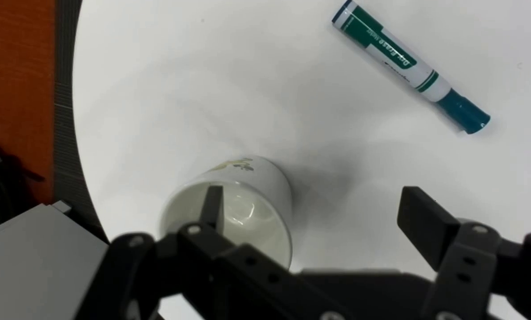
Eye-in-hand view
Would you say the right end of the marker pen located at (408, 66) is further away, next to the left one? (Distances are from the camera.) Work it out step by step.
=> Ends: right (482, 128); left (340, 8)
Axis, left to right (right, down, forward): x=0.78, y=0.62, z=0.10
Result: yes
